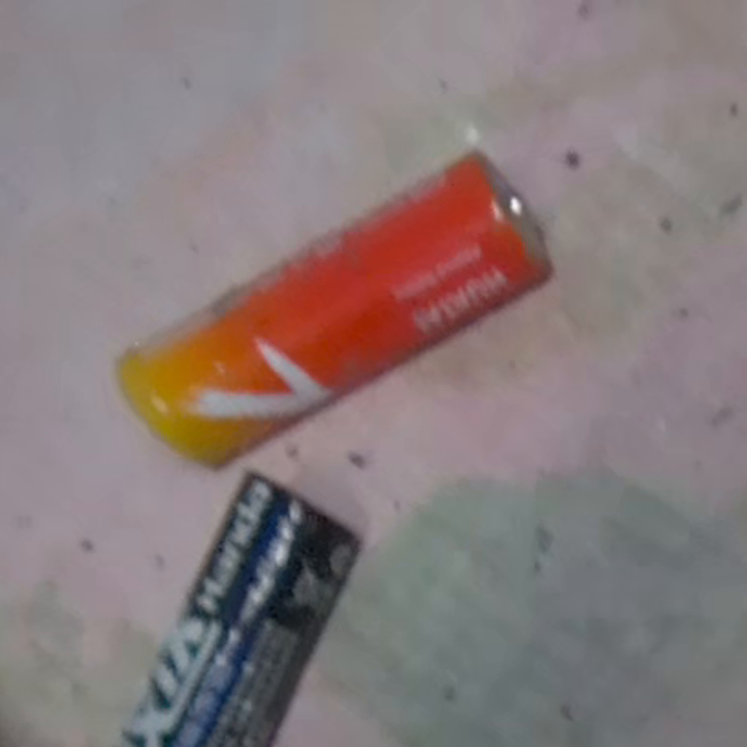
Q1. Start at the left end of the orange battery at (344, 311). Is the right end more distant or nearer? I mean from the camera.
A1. nearer

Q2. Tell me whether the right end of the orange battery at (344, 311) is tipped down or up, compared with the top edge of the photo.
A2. up

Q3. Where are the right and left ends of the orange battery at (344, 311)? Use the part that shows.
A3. (523, 200) and (153, 429)

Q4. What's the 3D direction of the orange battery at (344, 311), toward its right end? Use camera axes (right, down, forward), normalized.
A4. [0.77, -0.54, -0.33]

